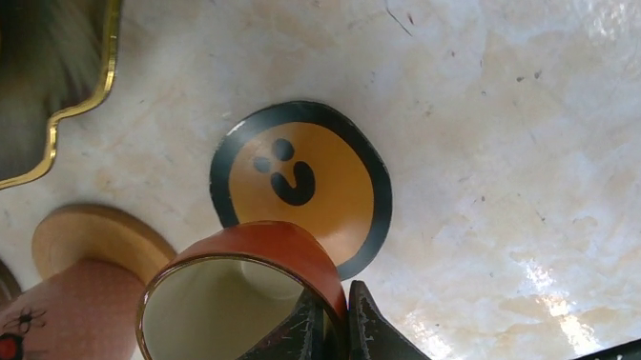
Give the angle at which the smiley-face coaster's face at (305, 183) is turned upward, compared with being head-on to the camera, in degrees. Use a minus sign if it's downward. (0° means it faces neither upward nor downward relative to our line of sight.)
-27
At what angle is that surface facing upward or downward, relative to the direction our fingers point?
Up by 17 degrees.
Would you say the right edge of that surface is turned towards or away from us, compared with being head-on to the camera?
Towards.
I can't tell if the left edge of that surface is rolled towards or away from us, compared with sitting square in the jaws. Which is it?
Away.
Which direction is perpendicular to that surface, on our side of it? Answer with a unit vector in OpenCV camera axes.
(-0.23, 0.43, -0.87)
